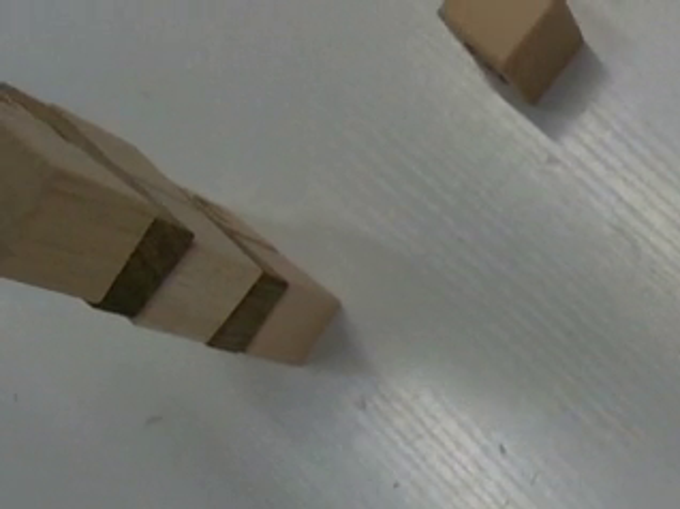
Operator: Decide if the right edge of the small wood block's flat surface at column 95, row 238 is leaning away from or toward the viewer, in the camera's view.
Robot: away
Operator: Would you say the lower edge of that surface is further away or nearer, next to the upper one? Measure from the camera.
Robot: further away
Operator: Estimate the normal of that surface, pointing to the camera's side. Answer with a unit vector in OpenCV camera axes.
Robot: (0.68, 0.50, -0.53)
